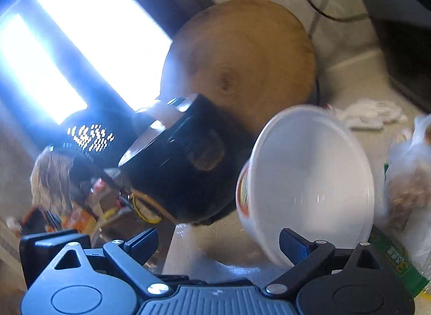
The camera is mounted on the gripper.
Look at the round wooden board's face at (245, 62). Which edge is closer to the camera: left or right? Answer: the right edge
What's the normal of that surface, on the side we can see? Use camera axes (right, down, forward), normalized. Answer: x=-0.49, y=0.37, z=-0.79
